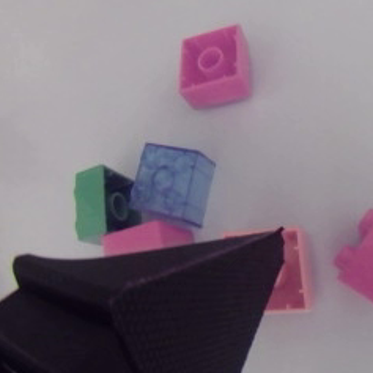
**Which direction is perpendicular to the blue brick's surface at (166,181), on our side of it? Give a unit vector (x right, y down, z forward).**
(-0.44, -0.25, -0.87)

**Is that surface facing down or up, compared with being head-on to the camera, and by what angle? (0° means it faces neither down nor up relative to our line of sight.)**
17 degrees up

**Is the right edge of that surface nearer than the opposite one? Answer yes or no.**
yes

